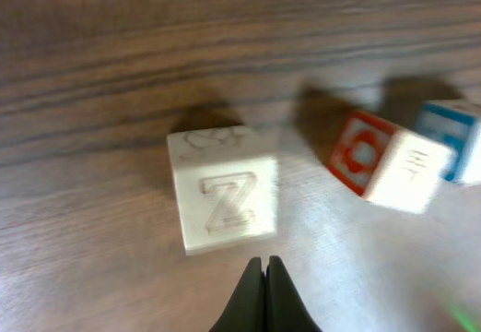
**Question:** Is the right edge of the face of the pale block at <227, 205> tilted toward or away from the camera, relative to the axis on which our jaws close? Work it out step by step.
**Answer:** Normal (right, down, forward): x=0.25, y=0.39, z=-0.88
Line between the fingertips: x=1.00, y=0.01, z=-0.09
Result: away

